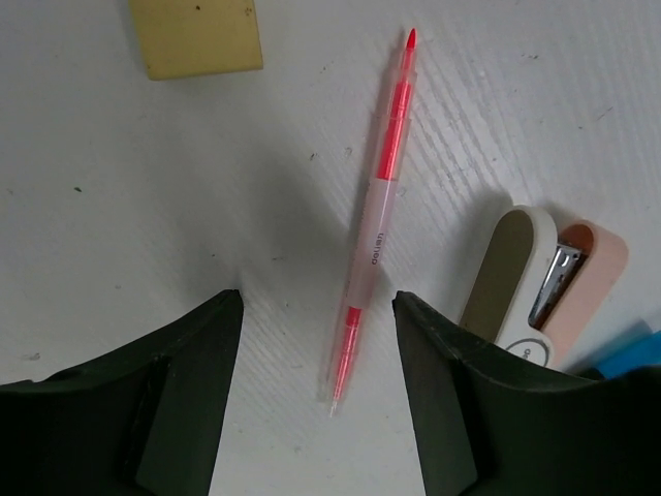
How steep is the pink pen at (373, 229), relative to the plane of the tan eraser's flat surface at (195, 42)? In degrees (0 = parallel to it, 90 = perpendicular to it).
3 degrees
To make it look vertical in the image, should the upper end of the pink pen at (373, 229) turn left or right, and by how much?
turn it left by 13 degrees
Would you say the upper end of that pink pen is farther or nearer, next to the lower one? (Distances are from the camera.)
nearer
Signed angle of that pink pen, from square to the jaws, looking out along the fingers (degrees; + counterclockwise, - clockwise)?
-13
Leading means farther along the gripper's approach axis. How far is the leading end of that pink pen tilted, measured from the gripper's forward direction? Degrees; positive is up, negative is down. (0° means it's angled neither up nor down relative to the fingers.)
60
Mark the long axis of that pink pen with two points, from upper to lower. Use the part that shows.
(418, 30) and (330, 414)
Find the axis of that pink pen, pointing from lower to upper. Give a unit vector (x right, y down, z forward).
(0.18, -0.93, -0.33)
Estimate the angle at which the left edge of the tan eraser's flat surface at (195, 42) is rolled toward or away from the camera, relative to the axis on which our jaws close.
toward by 8 degrees
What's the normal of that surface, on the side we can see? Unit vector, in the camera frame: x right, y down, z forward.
(0.13, 0.41, -0.90)
